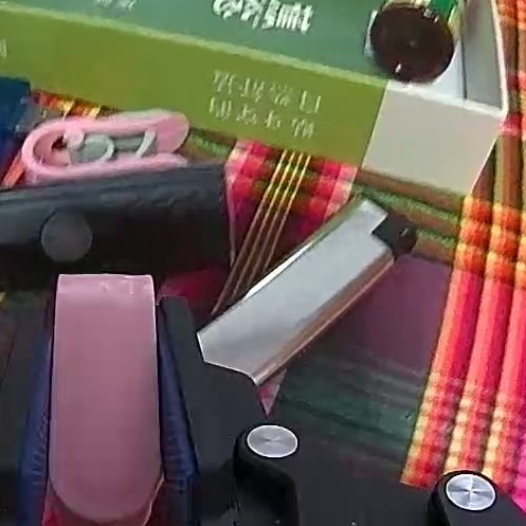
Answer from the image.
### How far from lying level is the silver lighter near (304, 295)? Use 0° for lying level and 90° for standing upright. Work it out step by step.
Ends: right (385, 212); left (219, 374)
Axis, left to right (right, down, forward): x=0.67, y=-0.60, z=0.45
Up: x=0.12, y=-0.56, z=-0.82
Result: 2°

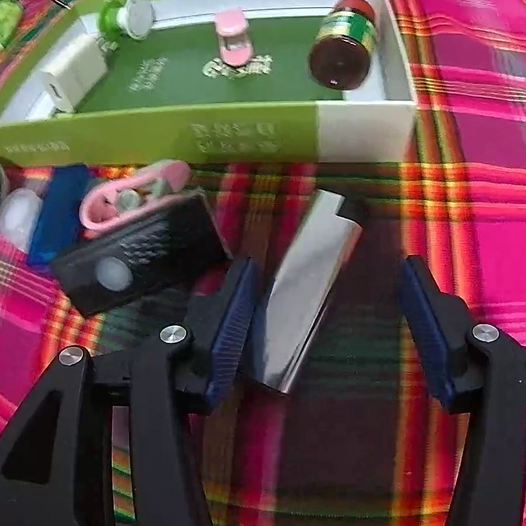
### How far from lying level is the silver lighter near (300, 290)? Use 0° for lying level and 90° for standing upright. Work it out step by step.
Ends: lower (257, 383); upper (342, 196)
Axis, upper to lower (right, down, forward): x=-0.44, y=0.86, z=-0.24
Up: x=-0.15, y=-0.39, z=-0.91
Result: 3°

